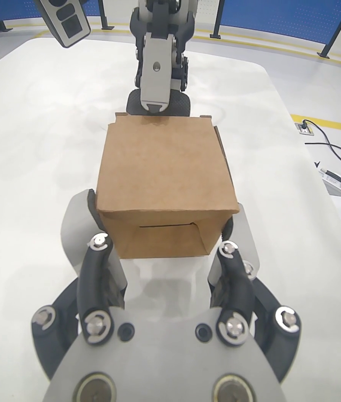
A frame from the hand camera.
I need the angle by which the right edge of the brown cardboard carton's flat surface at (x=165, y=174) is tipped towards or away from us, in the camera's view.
2° away
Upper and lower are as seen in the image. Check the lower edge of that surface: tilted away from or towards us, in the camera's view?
towards
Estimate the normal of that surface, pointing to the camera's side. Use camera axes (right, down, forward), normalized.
x=0.05, y=-0.57, z=-0.82
